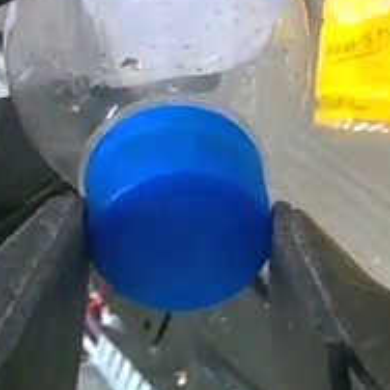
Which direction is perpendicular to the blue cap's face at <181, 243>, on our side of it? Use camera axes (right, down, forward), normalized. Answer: [0.01, 0.56, -0.83]
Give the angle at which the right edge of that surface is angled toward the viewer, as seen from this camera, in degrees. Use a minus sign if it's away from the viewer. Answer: 0
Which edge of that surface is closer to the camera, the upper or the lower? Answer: The upper edge.
